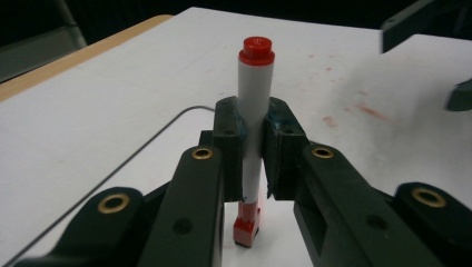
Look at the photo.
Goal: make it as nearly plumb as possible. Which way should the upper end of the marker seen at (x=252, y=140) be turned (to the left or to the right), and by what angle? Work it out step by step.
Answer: Ends: upper (x=257, y=37); lower (x=247, y=246)
Axis, lower to upper (right, down, forward): x=0.01, y=-0.87, z=-0.50
Up: x=-0.04, y=-0.73, z=-0.68
Result: turn it 2° left
